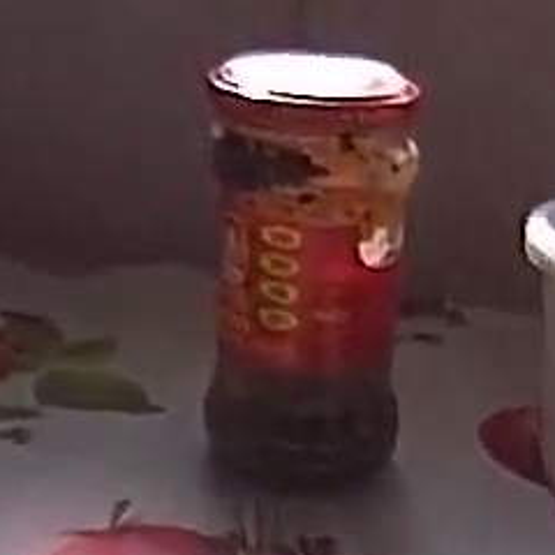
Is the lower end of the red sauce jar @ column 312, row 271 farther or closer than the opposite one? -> farther
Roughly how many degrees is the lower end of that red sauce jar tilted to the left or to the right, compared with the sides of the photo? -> 2° left
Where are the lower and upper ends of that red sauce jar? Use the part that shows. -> column 302, row 489 and column 314, row 53
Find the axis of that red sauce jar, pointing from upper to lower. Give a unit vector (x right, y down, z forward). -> [-0.04, 0.93, 0.36]
